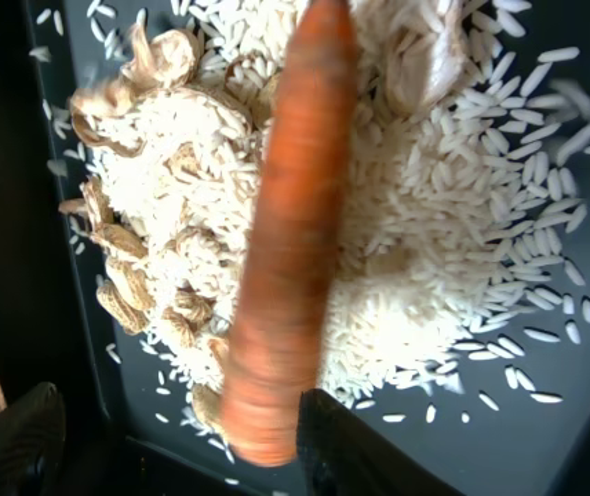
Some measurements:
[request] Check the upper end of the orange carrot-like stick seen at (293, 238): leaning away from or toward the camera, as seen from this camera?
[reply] toward
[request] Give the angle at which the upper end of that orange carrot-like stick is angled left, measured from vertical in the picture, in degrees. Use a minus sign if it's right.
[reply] -10
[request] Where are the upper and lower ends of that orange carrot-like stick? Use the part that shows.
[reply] (335, 0) and (253, 462)
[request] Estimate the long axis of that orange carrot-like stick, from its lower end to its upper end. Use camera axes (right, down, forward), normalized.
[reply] [0.16, -0.90, -0.42]
